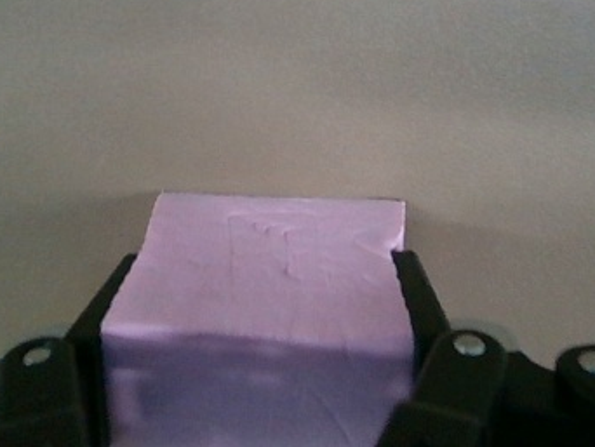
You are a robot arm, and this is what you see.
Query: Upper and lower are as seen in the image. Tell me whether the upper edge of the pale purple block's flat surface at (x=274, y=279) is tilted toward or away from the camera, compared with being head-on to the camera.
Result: Away from the camera
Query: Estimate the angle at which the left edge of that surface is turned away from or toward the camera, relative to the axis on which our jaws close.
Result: Toward the camera by 3°
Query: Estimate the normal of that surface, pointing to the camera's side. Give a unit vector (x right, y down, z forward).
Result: [0.02, -0.89, -0.46]
